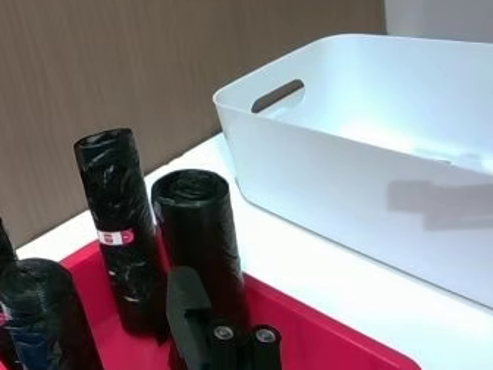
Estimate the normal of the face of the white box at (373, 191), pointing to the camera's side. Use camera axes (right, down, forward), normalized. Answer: x=-0.68, y=0.52, z=-0.52
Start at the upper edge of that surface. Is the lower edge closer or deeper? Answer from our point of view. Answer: deeper
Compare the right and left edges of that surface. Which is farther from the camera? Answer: left
